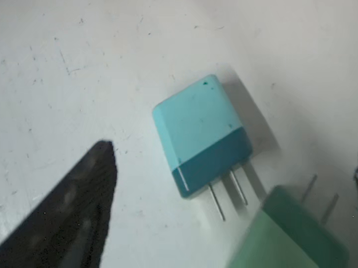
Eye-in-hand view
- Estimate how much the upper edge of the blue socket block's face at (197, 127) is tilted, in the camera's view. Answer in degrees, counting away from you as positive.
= 11
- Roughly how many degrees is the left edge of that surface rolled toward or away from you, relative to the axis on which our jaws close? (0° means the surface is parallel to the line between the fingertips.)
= 1° away
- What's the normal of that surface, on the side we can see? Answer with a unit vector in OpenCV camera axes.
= x=-0.16, y=-0.18, z=-0.97
